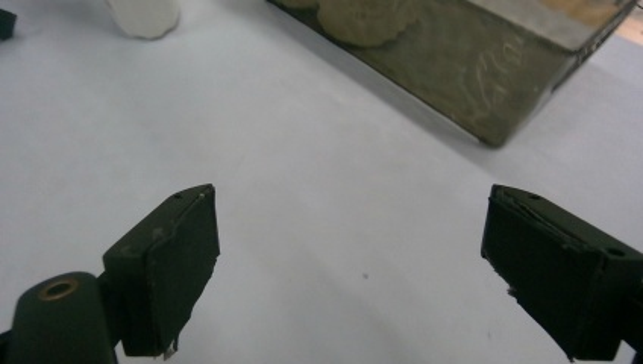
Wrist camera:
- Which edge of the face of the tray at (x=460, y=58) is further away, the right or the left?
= left
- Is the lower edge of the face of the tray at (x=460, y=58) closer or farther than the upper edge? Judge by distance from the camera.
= farther
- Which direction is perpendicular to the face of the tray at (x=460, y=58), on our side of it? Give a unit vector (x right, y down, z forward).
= [-0.73, 0.58, -0.36]
